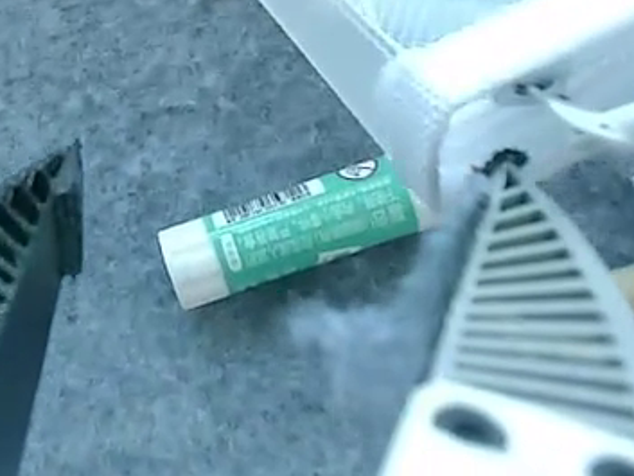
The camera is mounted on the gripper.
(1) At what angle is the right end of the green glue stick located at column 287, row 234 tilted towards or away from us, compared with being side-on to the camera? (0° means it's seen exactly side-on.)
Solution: 6° away
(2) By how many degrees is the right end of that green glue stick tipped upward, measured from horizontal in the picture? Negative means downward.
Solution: 21
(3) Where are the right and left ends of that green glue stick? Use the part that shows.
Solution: column 411, row 187 and column 169, row 279
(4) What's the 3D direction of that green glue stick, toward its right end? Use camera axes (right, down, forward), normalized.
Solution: [0.92, -0.38, 0.13]
